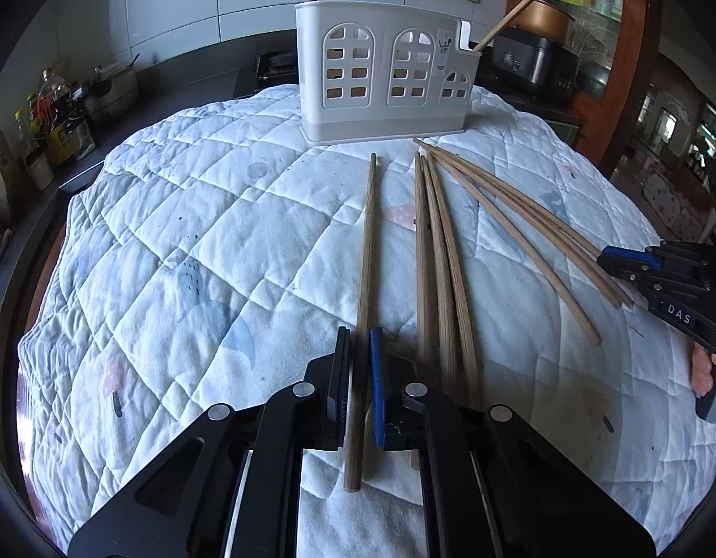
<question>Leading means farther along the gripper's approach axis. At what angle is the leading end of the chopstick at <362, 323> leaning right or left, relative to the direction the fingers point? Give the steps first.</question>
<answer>Ends: upper <373, 153>; lower <351, 491>
Axis, lower to upper (right, down, forward): x=0.07, y=-0.81, z=0.58
Fingers: x=0.00, y=-0.31, z=0.95
Result: right by 5°</answer>
